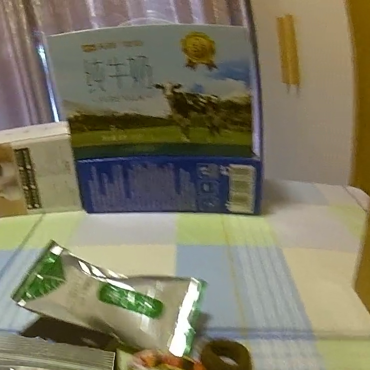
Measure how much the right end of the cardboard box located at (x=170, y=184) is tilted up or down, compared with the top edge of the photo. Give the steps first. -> Ends: right (x=262, y=189); left (x=78, y=187)
Result: Down by 1°
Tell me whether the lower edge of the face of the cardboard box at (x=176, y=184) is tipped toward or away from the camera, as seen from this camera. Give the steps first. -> Normal (right, down, forward): x=0.04, y=0.30, z=-0.95
Result: Away from the camera
